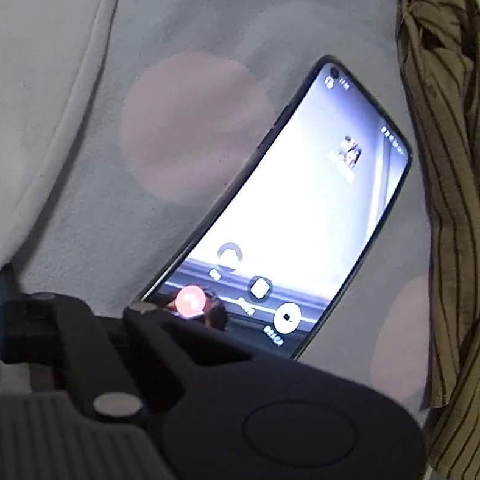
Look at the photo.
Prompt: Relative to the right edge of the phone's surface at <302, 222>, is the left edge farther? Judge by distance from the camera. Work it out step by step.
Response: Normal (right, down, forward): x=0.41, y=-0.04, z=-0.91
Result: No.

